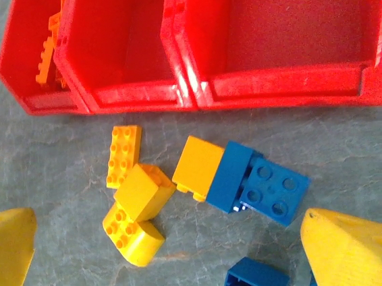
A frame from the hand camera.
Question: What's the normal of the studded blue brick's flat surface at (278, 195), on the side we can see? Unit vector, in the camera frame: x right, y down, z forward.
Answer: x=-0.44, y=-0.14, z=-0.89

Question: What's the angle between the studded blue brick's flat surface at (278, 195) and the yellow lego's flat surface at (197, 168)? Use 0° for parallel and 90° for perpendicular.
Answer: 1 degree

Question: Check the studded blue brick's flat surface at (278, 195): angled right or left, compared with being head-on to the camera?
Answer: Left

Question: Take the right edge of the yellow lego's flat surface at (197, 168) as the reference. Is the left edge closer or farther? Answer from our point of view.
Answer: Farther

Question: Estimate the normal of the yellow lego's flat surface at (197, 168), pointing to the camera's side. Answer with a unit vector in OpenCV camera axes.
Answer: x=-0.44, y=-0.13, z=-0.89

